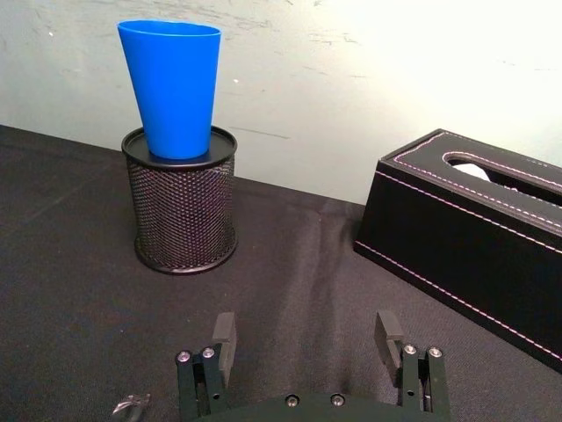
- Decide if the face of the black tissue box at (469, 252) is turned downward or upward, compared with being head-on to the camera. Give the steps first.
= Normal (right, down, forward): (-0.68, 0.38, -0.62)
Result: Down
